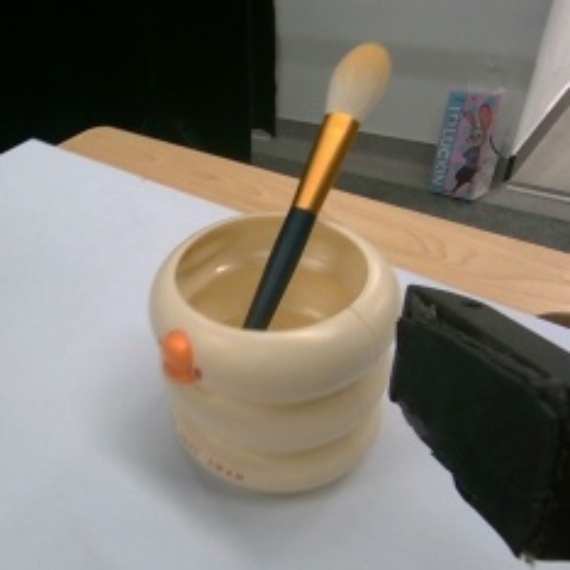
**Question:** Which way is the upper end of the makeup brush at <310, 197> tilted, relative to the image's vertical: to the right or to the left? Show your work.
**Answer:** Ends: upper <375, 43>; lower <253, 331>
Result: To the right.

